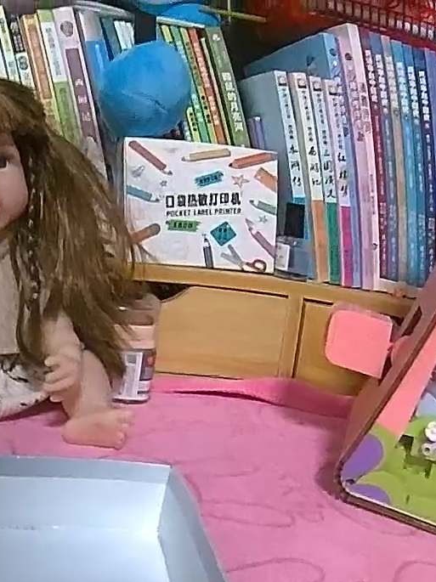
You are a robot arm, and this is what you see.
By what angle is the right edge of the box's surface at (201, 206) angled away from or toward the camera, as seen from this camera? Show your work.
Normal (right, down, forward): (0.26, 0.12, -0.96)
Result: away by 14 degrees
